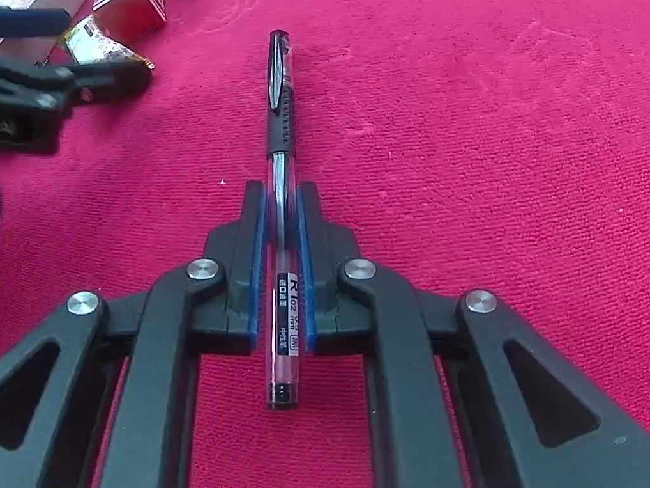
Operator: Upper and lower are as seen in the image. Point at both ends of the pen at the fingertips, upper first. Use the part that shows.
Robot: (278, 30) and (286, 408)
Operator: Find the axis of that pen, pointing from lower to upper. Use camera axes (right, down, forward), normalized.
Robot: [-0.07, -0.94, 0.34]
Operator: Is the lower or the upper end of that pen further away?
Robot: upper
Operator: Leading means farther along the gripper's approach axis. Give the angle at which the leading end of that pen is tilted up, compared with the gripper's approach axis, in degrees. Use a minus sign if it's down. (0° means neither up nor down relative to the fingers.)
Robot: 33
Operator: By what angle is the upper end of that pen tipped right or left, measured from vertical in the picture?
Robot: 1° left
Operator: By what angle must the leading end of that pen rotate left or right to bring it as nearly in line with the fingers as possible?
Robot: turn it 1° right
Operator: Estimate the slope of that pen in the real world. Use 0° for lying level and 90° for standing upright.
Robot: 1°
